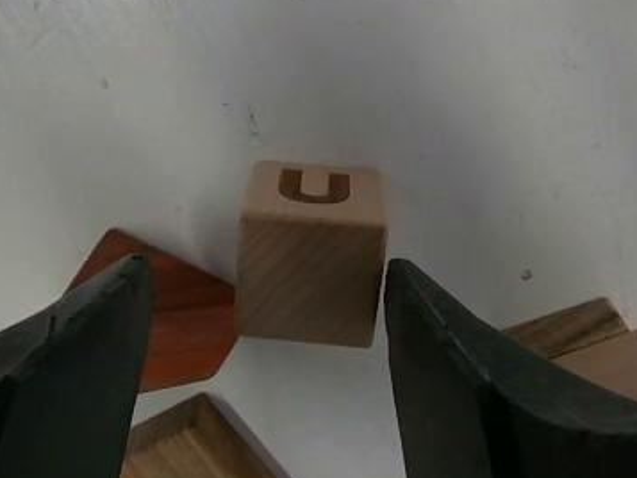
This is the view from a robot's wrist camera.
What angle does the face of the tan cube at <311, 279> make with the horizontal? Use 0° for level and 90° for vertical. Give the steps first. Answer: Normal (right, down, forward): [0.05, 0.34, -0.94]
Up: [-0.01, 0.46, -0.89]
Result: 8°
